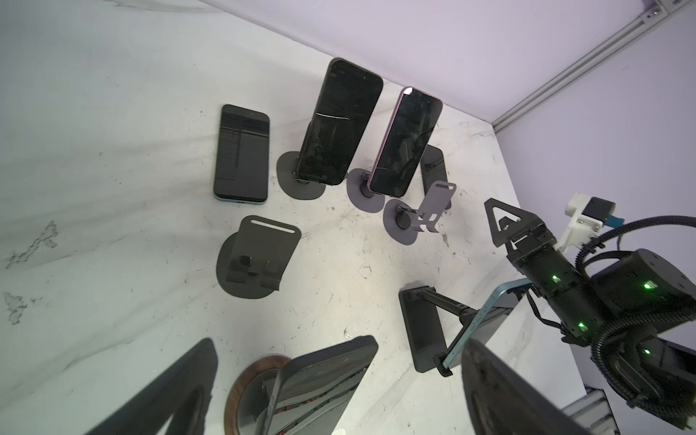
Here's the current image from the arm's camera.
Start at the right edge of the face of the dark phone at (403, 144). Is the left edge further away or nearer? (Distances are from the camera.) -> nearer
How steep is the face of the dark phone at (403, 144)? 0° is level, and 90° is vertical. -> 51°
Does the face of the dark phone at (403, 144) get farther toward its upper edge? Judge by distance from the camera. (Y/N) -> N
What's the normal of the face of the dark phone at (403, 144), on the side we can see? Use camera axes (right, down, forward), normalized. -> (0.29, 0.50, -0.82)
